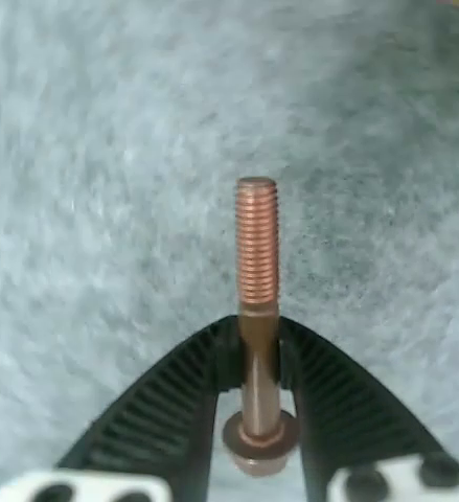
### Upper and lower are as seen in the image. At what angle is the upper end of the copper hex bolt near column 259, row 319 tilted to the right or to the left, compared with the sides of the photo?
1 degree left.

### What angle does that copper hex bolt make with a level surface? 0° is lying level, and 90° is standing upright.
7 degrees.

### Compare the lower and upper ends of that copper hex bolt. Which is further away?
Lower.

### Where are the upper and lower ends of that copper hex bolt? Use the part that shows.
column 255, row 178 and column 263, row 475

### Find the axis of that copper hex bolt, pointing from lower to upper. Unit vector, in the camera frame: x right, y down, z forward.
(-0.04, -0.96, -0.26)

